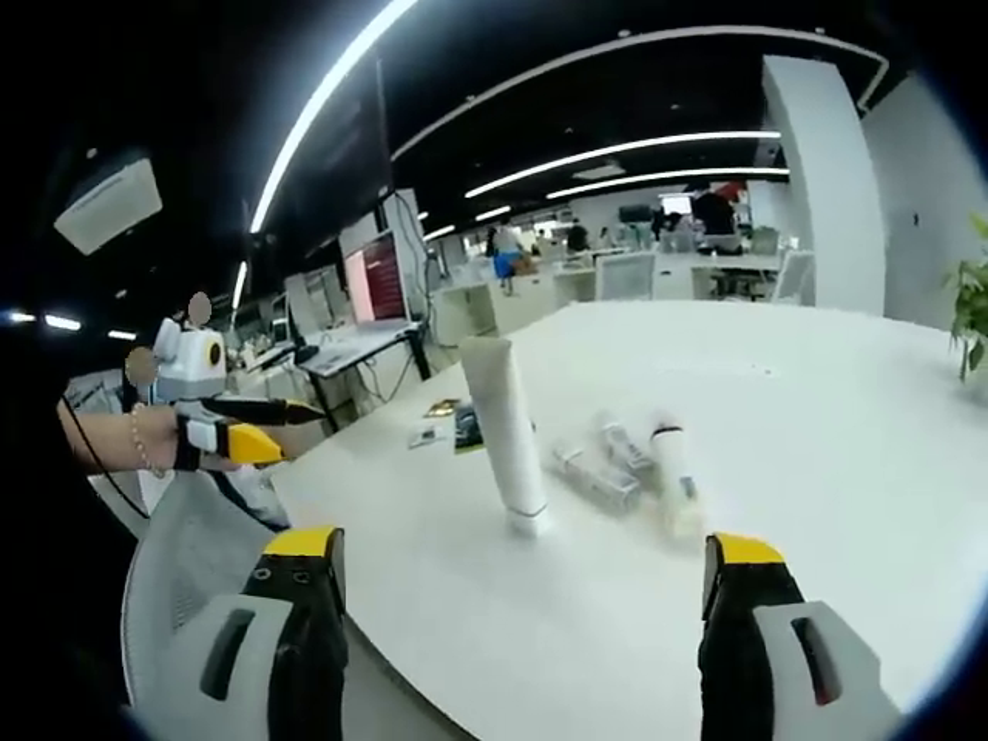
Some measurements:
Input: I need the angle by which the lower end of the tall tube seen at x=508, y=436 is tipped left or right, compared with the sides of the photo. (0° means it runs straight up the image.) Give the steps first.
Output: Ends: lower x=536, y=536; upper x=482, y=335
Result: Right by 15 degrees.
